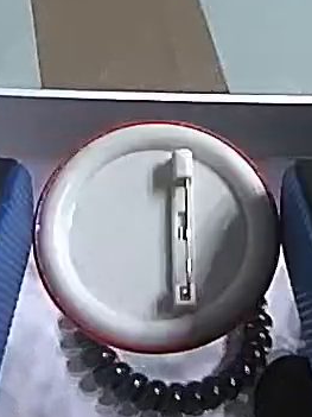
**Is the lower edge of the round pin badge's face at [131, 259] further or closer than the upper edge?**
closer

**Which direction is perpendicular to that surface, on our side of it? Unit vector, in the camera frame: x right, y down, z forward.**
x=0.02, y=-0.29, z=-0.96

